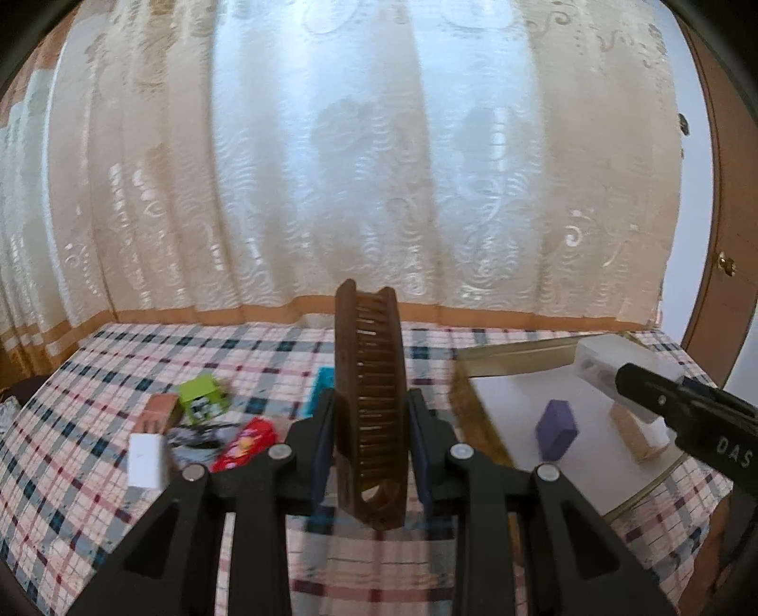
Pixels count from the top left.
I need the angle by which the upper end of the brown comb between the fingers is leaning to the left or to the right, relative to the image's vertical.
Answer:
Left by 2 degrees.
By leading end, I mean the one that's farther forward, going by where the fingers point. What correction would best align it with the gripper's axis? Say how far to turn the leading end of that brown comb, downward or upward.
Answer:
Turn it down by 58 degrees.
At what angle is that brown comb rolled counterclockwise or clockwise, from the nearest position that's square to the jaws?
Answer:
CCW by 3 degrees.
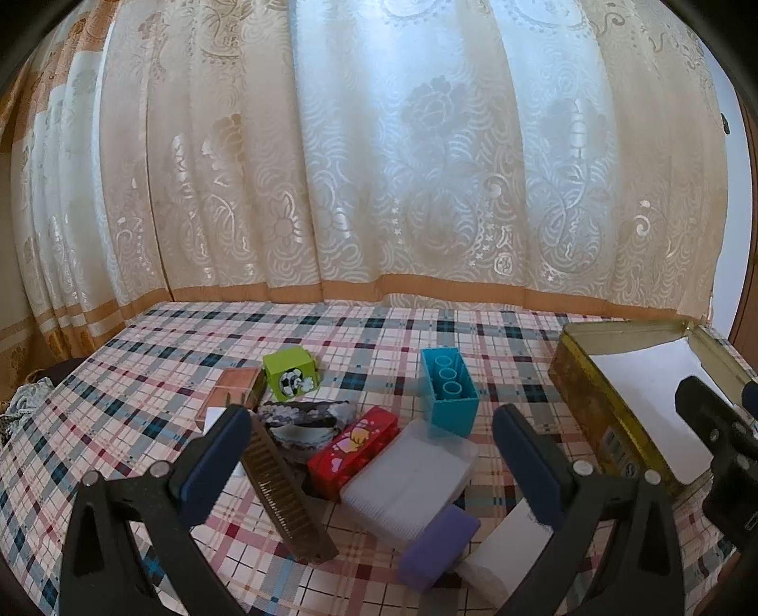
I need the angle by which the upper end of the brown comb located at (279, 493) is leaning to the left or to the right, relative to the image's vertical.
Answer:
Left by 25 degrees.
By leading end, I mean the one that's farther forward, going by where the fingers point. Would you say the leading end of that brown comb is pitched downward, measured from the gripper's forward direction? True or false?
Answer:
False.
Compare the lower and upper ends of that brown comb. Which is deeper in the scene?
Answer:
Upper.
